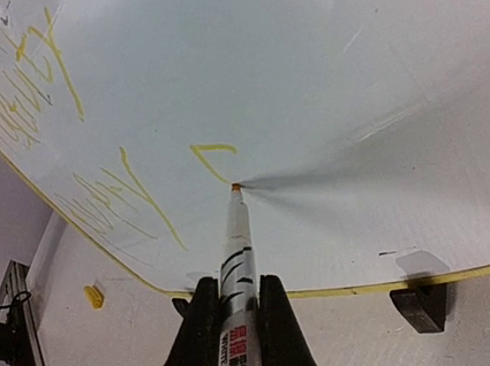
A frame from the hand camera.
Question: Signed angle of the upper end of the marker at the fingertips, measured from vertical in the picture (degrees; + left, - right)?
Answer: 0

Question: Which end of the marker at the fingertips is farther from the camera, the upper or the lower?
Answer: Upper.

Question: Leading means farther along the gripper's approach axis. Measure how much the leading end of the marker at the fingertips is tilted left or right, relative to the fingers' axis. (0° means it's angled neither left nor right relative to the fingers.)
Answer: 0°.

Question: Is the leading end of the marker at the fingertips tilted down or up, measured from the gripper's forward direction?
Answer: Down.

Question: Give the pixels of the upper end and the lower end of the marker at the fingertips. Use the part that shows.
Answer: (239,184) and (238,365)

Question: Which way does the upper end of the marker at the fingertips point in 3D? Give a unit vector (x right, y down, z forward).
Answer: [-0.01, -0.39, 0.92]

